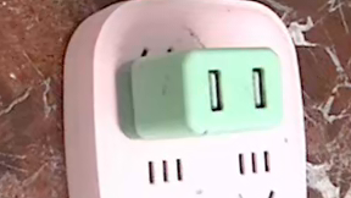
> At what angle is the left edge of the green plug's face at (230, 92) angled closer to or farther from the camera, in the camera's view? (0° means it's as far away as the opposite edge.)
Closer to the camera by 38 deg
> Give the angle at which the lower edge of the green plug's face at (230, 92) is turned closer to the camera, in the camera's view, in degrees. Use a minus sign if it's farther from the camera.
5
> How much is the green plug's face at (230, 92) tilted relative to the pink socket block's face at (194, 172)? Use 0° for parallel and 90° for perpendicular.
0 deg
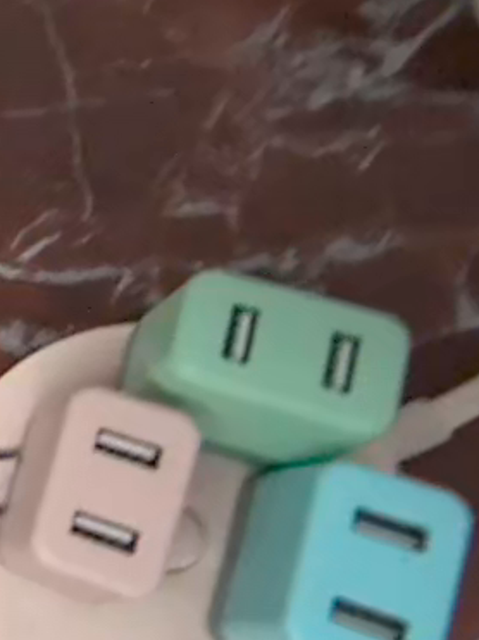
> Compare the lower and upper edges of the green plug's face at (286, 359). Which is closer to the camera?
The lower edge
